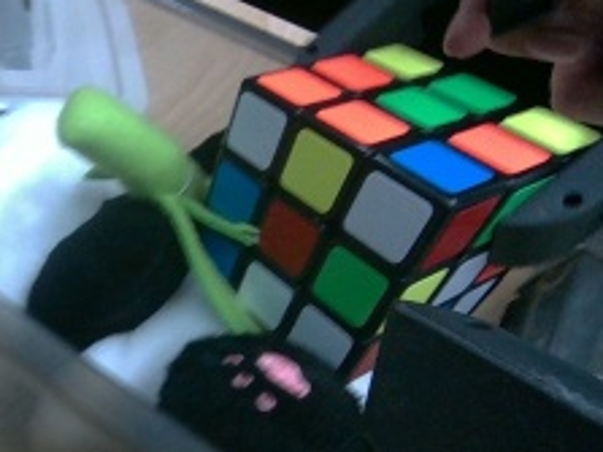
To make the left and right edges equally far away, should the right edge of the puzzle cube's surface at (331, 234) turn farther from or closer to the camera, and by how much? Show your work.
Normal (right, down, forward): (-0.64, 0.25, -0.73)
Result: Turn it farther from the camera by 39 degrees
